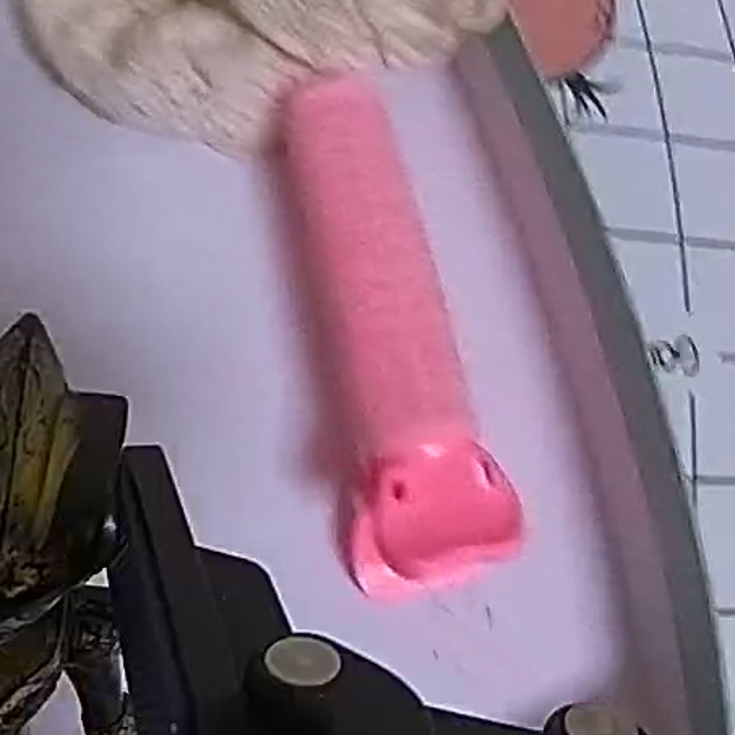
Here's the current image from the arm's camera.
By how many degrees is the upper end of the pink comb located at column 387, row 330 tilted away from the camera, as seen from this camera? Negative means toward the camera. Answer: 22
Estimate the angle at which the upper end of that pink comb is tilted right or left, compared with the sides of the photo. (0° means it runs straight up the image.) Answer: 15° left
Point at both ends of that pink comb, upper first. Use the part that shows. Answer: column 313, row 80 and column 445, row 584
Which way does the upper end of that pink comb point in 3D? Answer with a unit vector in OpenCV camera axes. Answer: [-0.24, -0.92, 0.32]
